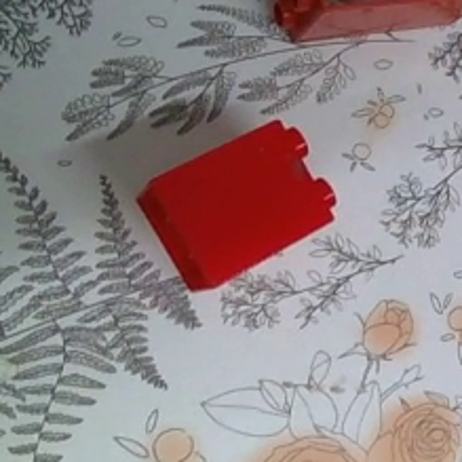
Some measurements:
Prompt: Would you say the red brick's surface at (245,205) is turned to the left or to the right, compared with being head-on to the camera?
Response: right

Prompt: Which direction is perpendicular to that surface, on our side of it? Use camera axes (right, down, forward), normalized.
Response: (0.19, -0.11, -0.98)

